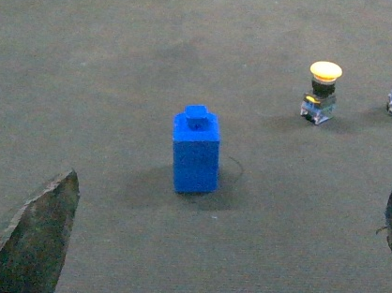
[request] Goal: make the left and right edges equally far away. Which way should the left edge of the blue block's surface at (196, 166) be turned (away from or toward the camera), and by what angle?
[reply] Turn it away from the camera by 5°.
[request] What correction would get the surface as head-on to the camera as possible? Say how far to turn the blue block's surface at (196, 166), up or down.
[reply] Turn it up by 41°.
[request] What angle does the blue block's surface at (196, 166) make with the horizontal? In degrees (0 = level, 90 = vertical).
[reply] 89°.
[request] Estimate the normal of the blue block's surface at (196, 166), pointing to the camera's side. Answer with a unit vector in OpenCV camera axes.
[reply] [0.07, 0.61, -0.79]
